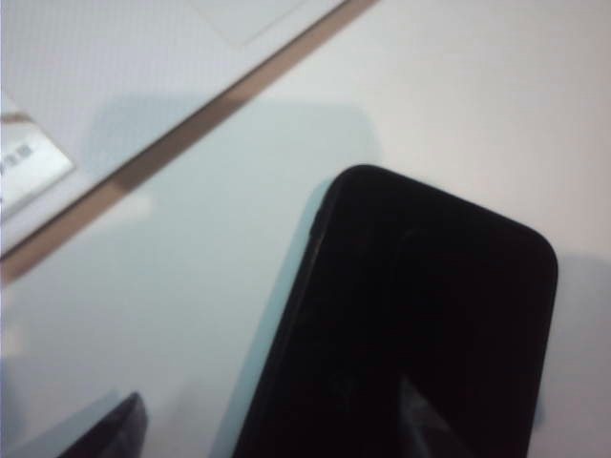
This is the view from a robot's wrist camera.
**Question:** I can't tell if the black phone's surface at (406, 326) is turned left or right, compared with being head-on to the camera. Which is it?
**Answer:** Right

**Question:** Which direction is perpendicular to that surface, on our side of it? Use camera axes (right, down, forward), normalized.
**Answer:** [0.21, -0.17, -0.96]

